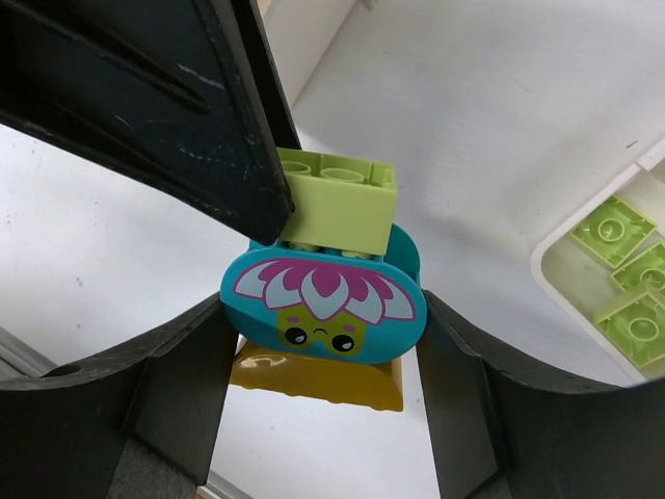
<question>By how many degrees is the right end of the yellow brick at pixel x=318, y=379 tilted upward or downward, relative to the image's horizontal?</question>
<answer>Down by 9°</answer>
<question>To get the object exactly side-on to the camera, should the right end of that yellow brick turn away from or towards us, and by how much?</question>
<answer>Turn it away from us by 3°</answer>
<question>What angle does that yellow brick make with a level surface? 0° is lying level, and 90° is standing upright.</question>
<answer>14°</answer>
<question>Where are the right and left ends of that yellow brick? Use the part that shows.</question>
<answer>x=404, y=393 and x=232, y=365</answer>
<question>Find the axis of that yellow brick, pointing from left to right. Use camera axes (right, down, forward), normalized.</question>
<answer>(0.99, 0.15, -0.06)</answer>
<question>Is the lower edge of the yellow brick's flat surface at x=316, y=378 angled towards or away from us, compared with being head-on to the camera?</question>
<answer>Away</answer>
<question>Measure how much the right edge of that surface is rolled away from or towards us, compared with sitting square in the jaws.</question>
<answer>Towards by 4°</answer>
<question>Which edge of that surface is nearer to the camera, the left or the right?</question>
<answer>Right</answer>
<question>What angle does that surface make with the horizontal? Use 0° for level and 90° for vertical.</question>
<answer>18°</answer>
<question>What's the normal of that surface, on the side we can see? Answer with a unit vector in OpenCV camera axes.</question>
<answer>(-0.10, 0.26, -0.96)</answer>
